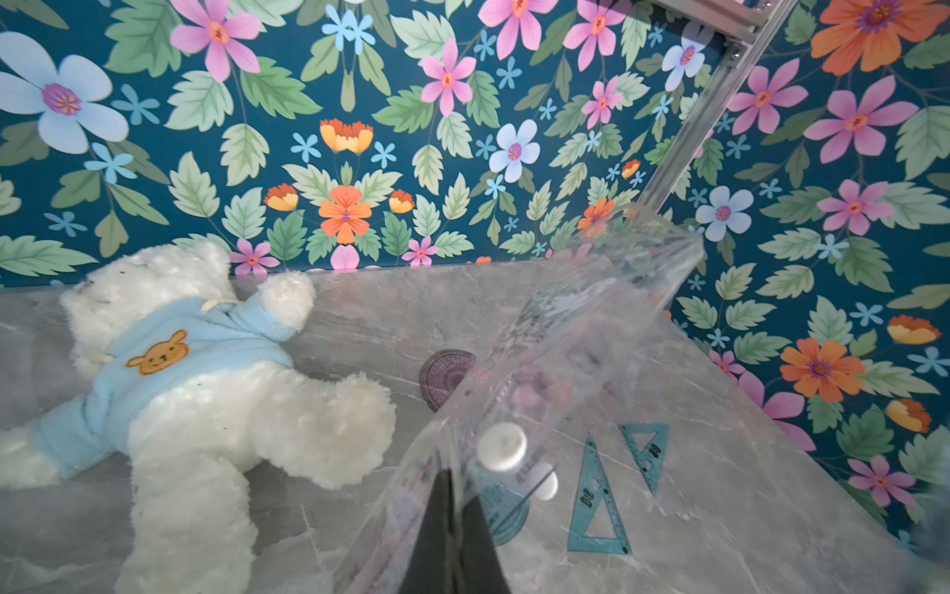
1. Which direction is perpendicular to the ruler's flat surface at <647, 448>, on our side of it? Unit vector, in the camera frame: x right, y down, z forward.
[0.28, -0.74, -0.62]
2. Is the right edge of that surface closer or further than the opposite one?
further
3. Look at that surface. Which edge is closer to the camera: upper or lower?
the lower edge
